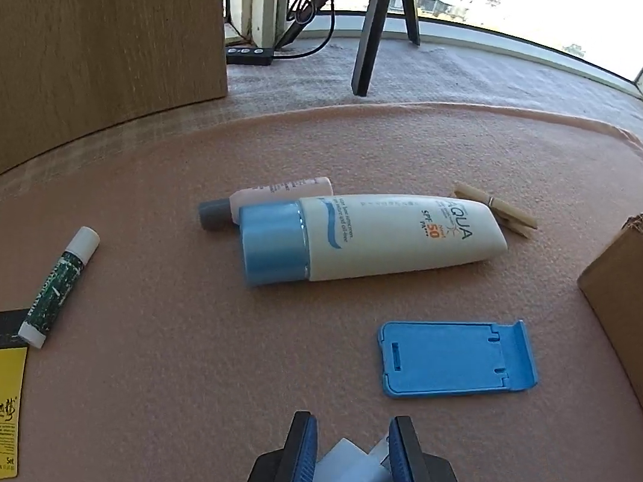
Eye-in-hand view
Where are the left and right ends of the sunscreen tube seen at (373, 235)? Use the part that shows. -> (241, 247) and (506, 230)
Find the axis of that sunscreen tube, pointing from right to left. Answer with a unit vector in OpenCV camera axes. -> x=-0.97, y=0.08, z=-0.22
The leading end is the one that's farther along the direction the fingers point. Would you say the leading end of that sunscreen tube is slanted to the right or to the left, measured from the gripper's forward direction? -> right
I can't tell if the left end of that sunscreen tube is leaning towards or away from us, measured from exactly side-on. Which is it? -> towards
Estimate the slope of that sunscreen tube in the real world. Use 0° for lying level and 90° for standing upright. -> 2°
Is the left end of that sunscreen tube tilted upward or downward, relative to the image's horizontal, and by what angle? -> down by 4°
